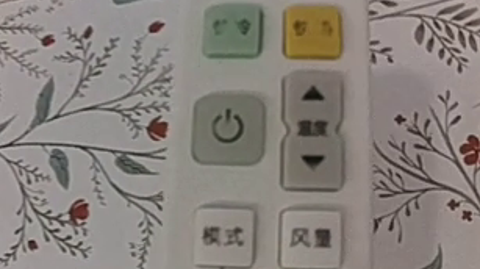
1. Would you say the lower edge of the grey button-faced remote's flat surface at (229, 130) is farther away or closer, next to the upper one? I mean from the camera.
closer
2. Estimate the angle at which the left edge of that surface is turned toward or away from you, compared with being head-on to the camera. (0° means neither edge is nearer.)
5° away
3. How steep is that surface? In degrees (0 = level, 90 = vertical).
16°
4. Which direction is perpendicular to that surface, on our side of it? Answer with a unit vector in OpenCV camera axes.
[-0.06, -0.25, -0.97]
